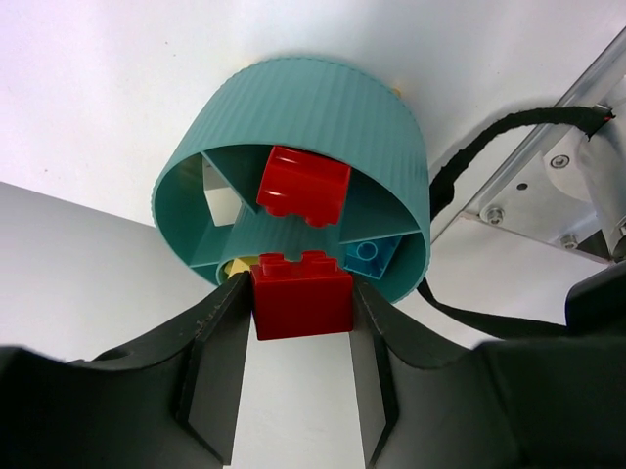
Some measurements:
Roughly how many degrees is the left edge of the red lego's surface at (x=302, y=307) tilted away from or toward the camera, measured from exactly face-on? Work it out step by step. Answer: Normal (right, down, forward): (0.08, 0.32, -0.94)
Result: toward the camera by 4 deg
